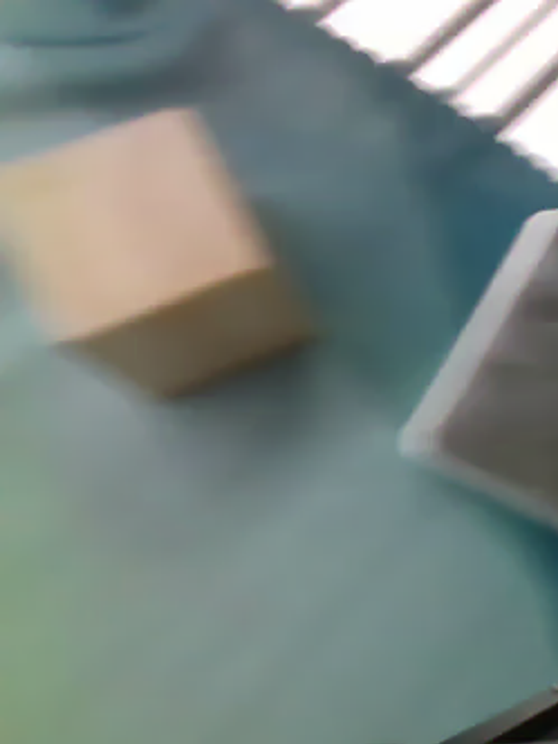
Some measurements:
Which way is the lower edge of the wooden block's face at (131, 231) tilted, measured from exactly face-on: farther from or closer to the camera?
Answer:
closer
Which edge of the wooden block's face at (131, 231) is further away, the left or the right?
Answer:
left
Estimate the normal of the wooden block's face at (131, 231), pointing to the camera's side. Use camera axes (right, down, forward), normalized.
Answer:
x=-0.21, y=-0.31, z=-0.93
